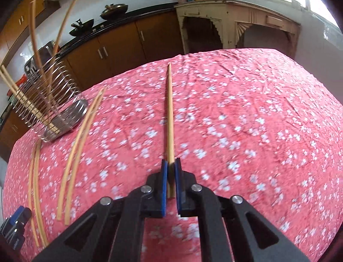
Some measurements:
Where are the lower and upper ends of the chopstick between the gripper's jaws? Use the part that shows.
(x=171, y=197) and (x=169, y=63)
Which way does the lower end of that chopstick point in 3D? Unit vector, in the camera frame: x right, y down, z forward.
[0.01, 0.79, -0.62]
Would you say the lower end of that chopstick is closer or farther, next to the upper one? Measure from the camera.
Closer
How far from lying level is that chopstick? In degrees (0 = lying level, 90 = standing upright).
1°
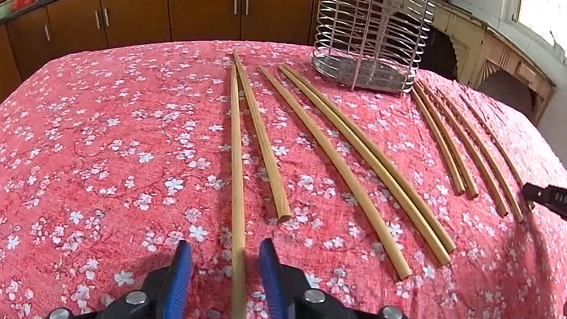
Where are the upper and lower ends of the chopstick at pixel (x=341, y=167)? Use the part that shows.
(x=261, y=66) and (x=407, y=277)
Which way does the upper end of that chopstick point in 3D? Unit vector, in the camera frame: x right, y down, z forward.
[-0.37, -0.66, 0.65]
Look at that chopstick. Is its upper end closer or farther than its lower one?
Farther
